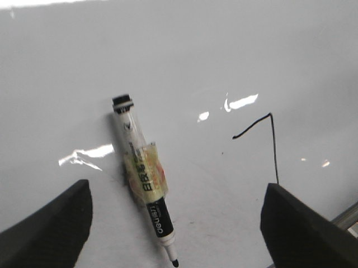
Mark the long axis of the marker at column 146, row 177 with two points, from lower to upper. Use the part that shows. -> column 176, row 267 and column 118, row 96
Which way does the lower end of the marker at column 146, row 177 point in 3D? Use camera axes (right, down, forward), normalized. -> [0.31, 0.94, 0.15]
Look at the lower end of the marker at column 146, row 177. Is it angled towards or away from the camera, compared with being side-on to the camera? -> away
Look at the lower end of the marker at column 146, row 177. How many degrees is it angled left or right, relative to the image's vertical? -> 19 deg right
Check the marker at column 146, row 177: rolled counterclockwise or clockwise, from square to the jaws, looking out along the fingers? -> counterclockwise
